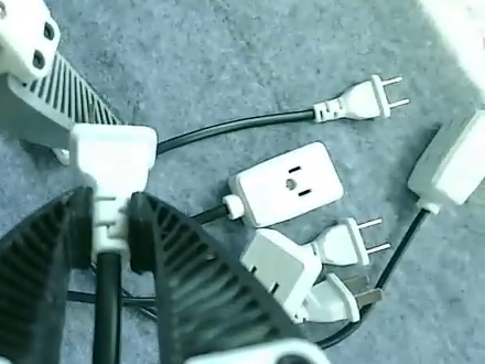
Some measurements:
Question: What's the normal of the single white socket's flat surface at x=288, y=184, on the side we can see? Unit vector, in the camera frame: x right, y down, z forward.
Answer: x=0.28, y=-0.10, z=-0.95

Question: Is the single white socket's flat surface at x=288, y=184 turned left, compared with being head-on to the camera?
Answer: no

